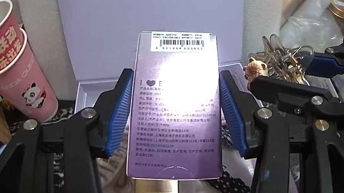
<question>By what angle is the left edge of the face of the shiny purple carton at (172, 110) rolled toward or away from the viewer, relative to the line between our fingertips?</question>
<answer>2 deg toward</answer>
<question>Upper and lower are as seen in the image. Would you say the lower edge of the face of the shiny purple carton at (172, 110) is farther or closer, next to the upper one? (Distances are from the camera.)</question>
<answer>closer</answer>
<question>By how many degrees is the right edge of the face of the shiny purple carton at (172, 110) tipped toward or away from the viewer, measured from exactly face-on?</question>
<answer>2 deg away</answer>
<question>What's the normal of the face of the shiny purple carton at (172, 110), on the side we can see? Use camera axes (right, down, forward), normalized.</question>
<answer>[0.04, -0.24, -0.97]</answer>
